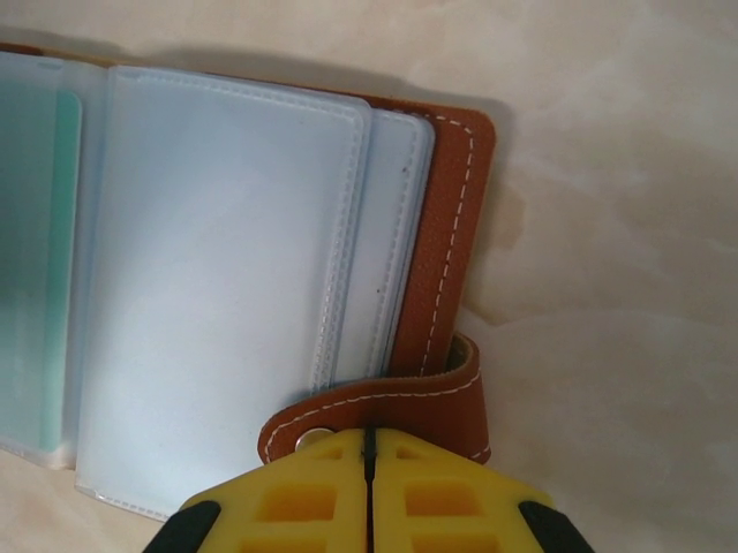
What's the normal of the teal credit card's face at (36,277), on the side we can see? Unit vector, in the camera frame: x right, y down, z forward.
x=-0.27, y=0.16, z=-0.95

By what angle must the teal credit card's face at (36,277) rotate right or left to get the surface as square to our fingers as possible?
turn it 16 deg right

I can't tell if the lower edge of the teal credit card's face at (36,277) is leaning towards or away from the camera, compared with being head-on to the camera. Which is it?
away

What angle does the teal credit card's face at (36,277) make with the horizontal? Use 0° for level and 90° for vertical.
1 deg

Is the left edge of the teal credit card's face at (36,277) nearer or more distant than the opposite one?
more distant

